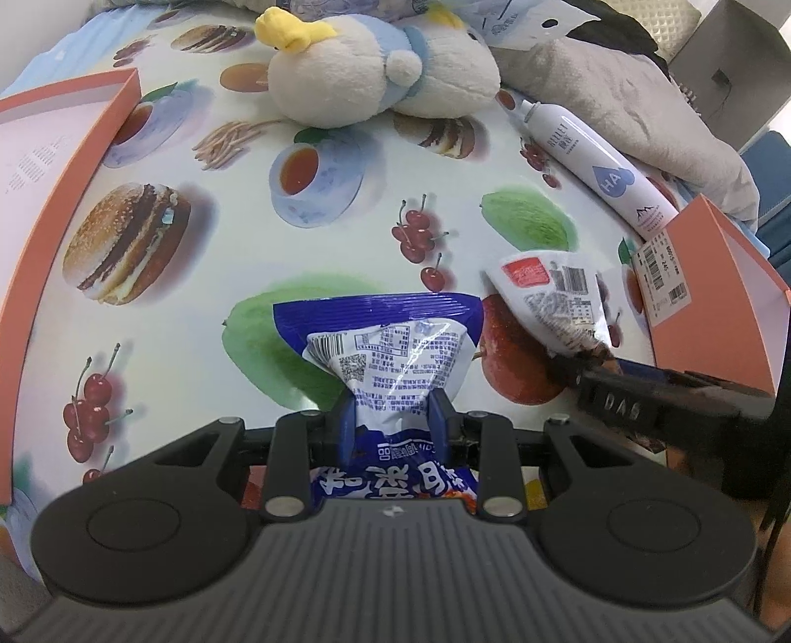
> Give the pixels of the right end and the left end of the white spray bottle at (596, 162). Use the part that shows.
(664, 228) and (520, 104)
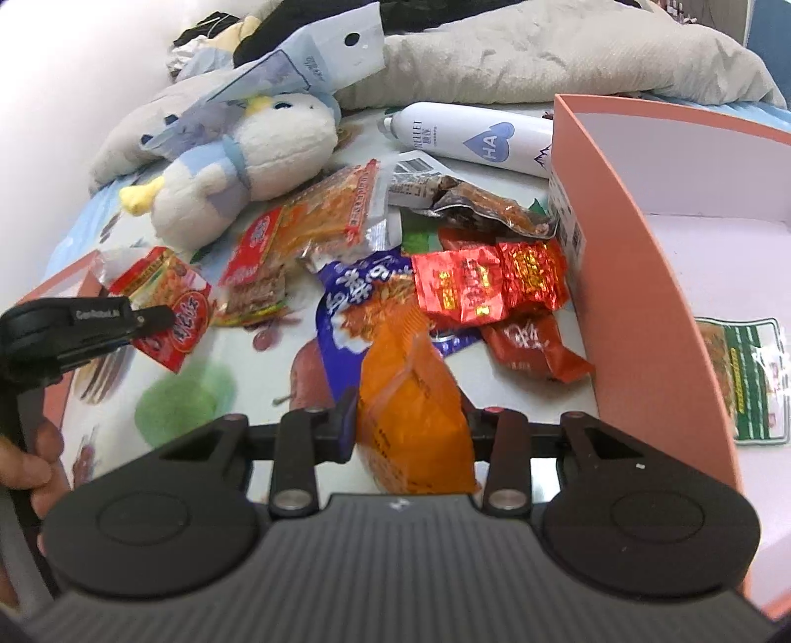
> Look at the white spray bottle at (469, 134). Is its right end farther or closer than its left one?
Closer
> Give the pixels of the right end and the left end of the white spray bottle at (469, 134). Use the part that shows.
(552, 153) and (384, 121)
